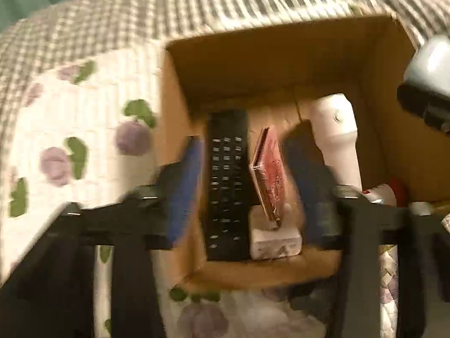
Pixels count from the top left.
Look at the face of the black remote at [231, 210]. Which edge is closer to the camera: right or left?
The right edge.
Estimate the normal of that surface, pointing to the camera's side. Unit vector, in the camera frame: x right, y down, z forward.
x=-0.20, y=-0.13, z=-0.97
